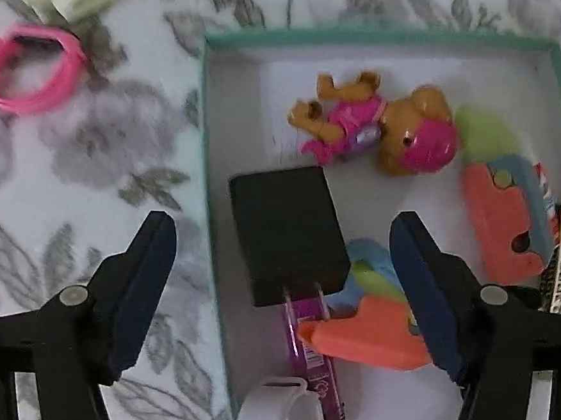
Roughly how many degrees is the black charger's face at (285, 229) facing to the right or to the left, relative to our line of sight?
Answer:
right by 2 degrees
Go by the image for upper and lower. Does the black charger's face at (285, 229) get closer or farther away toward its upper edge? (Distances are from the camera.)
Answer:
farther away
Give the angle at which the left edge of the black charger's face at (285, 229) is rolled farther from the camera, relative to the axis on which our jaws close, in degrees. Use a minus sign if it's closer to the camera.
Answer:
0
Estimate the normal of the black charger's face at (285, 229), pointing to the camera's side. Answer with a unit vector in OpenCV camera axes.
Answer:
x=0.02, y=-0.55, z=-0.84
